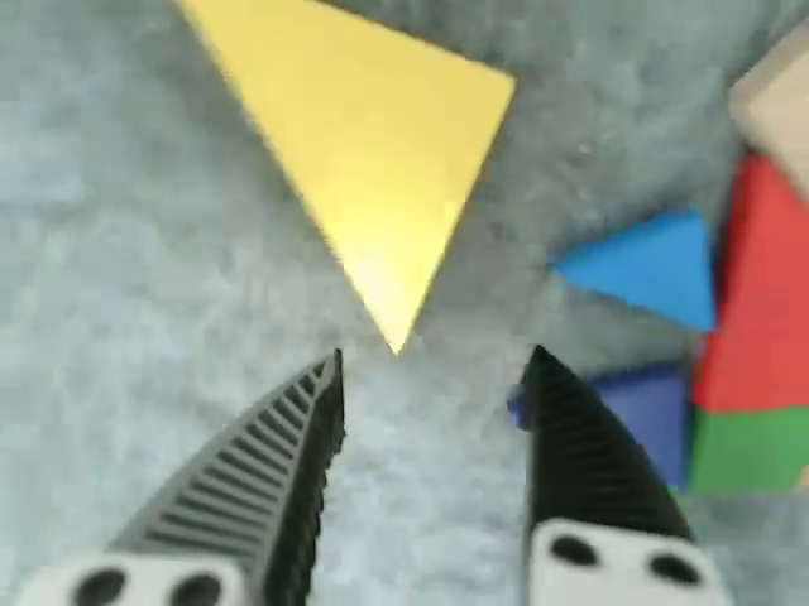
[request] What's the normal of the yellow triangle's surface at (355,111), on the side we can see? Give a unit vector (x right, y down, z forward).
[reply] x=0.02, y=0.32, z=-0.95
